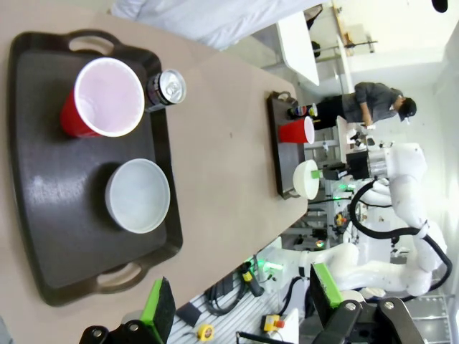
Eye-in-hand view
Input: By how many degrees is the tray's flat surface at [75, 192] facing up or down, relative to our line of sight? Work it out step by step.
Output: Normal (right, down, forward): [0.82, -0.06, -0.57]
Result: 0 deg.
